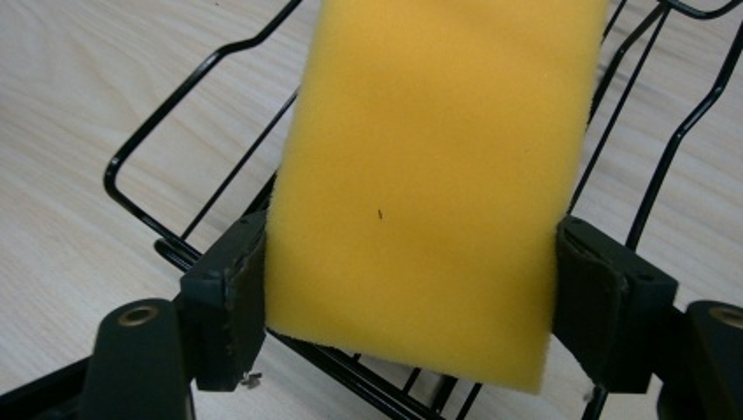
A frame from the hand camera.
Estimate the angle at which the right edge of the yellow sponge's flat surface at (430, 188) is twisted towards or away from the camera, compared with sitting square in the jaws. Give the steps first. Normal (right, down, forward): (0.00, -0.01, -1.00)
Line between the fingertips: (1.00, 0.01, 0.01)
Result: Towards by 1°
